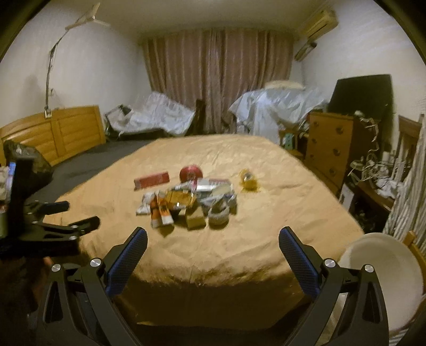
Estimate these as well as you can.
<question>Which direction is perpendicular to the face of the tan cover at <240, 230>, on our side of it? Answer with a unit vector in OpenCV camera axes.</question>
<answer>(-0.05, -0.93, -0.37)</answer>
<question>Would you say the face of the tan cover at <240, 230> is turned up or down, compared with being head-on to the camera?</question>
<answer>Up.</answer>
